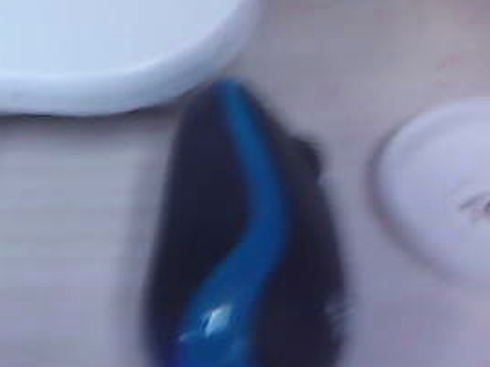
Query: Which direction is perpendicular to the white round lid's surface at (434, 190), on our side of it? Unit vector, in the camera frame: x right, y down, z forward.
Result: [0.00, -0.61, -0.79]
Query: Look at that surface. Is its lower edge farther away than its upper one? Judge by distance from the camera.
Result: No.
